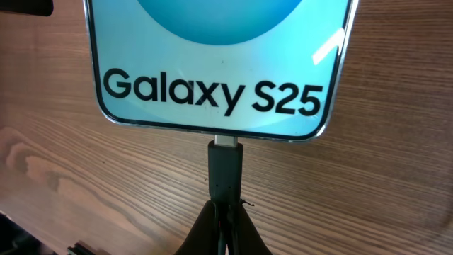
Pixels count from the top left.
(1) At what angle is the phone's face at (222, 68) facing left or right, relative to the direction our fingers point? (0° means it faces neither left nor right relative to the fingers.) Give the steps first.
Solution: Normal (right, down, forward): [-0.10, 0.30, -0.95]
Fingers: [0.00, -0.42, 0.91]
Result: 6 degrees left
